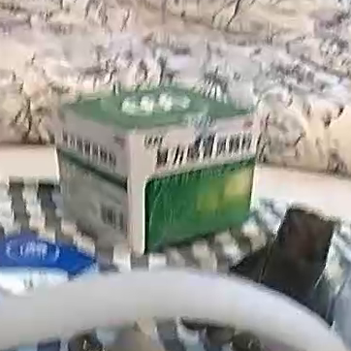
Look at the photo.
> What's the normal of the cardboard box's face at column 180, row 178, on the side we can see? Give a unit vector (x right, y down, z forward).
x=0.61, y=0.34, z=-0.71
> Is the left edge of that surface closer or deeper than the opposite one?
Closer.
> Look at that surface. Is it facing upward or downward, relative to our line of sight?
Down.
